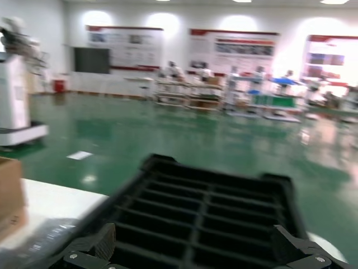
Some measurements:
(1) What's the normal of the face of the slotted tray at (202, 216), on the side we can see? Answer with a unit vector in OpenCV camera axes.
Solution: (0.02, -0.95, -0.31)
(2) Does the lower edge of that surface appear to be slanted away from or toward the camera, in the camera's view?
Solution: Toward.
